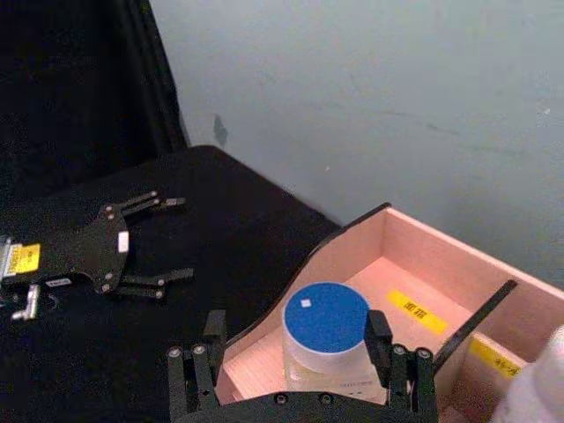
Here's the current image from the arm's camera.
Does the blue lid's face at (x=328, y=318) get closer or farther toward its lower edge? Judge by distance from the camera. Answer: closer
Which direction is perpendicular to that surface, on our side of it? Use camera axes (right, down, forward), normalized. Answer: [-0.12, -0.83, -0.55]
